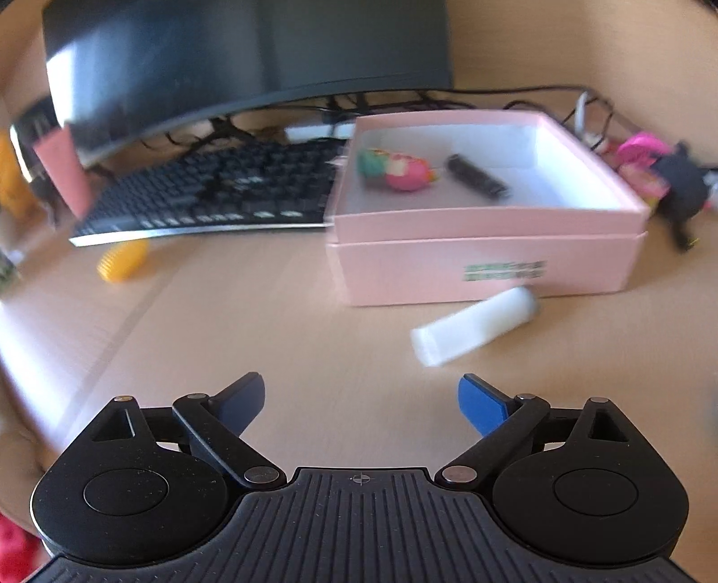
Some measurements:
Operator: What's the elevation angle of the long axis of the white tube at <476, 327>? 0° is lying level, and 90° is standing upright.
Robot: 1°
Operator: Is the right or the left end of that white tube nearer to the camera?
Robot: the left end
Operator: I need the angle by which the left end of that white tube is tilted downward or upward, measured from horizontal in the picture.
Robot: downward by 25°
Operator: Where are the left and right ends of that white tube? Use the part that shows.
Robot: <415, 354> and <535, 297>
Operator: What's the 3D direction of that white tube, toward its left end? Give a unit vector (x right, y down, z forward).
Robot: (-0.92, 0.36, -0.13)
